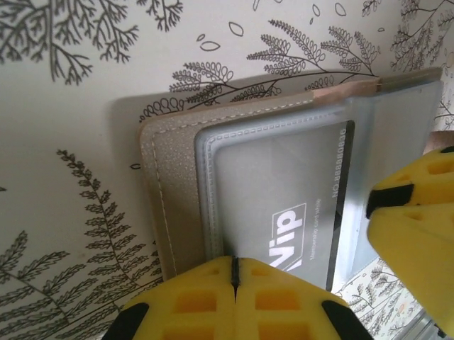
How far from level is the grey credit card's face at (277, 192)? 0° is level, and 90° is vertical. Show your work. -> Normal (right, down, forward): x=0.49, y=0.30, z=-0.82
Up: x=0.54, y=0.27, z=-0.80
Result: 4 degrees
